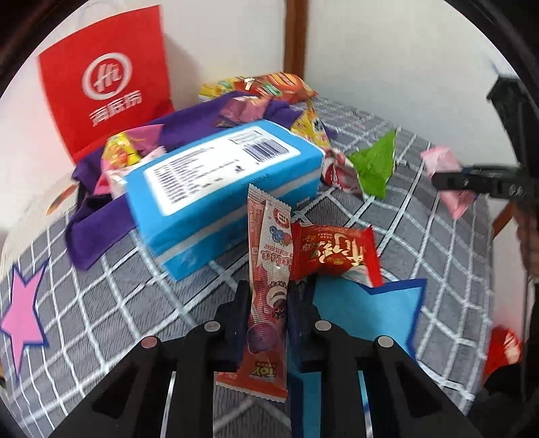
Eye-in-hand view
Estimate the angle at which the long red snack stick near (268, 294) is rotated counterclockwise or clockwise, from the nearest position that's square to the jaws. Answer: CW by 2 deg
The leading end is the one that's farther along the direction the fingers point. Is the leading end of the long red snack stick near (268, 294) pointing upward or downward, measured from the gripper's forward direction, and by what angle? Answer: up by 52 deg
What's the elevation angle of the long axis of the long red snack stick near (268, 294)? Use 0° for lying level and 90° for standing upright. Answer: 15 deg
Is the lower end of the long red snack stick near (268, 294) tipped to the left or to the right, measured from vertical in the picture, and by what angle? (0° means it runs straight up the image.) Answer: left by 2 deg
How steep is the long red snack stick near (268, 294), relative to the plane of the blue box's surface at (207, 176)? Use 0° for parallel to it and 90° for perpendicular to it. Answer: 12 deg
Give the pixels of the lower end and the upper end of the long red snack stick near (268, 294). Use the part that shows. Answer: (264, 401) and (271, 185)
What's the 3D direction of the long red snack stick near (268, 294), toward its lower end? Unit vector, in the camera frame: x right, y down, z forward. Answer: (-0.03, 0.90, -0.44)
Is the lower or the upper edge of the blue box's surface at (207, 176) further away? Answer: upper
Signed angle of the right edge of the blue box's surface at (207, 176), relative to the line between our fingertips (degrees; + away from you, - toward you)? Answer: 1
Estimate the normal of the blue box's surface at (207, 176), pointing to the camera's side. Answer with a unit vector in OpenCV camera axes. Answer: (0.05, -0.62, -0.78)
